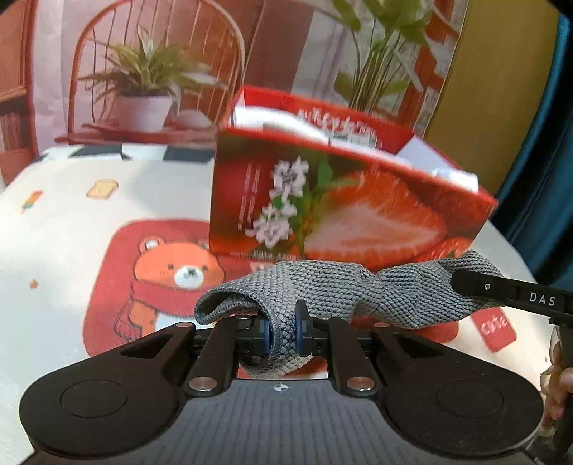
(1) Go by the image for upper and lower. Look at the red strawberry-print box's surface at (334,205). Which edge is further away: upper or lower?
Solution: Lower.
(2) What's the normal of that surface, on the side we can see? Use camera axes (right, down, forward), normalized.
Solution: [0.06, 0.62, -0.78]
